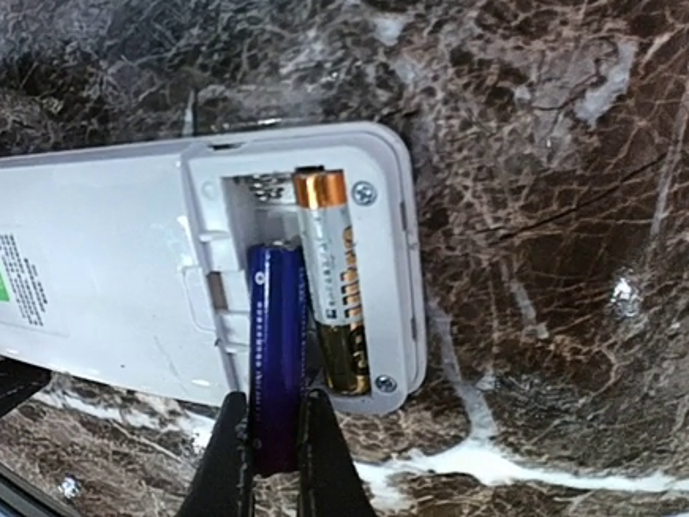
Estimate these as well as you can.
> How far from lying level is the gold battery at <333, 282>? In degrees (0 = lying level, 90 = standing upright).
0 deg
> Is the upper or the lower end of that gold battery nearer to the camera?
Upper
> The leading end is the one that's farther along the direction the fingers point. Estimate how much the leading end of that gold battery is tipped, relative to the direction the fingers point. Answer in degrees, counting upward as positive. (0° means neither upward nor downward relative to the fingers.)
75
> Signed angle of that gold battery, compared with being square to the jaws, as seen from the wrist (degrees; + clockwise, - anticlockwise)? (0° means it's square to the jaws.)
-10
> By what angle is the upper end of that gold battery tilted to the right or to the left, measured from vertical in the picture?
Left by 8 deg
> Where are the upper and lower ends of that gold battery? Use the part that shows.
<316, 168> and <349, 396>
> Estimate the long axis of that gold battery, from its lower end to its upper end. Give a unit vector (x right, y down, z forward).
[-0.13, -0.90, -0.41]
